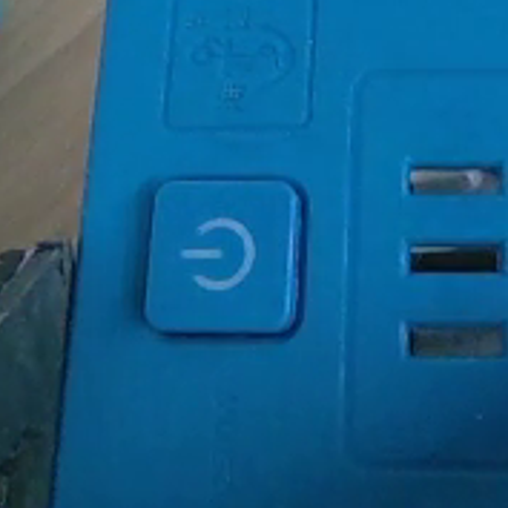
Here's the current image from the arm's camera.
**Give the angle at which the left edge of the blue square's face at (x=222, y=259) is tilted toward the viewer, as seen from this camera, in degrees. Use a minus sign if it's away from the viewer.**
-12

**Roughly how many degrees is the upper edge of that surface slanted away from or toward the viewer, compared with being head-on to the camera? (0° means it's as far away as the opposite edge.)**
away from the viewer by 11 deg

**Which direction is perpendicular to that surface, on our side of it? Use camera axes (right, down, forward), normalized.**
x=-0.19, y=-0.18, z=-0.97

